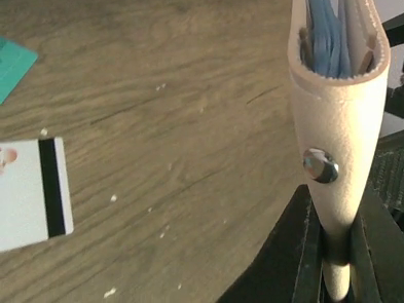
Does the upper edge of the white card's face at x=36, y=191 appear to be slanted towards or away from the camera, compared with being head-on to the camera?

Away from the camera

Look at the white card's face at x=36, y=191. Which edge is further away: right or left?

The right edge

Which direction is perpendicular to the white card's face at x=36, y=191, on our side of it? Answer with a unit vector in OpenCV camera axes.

(0.47, -0.31, -0.83)

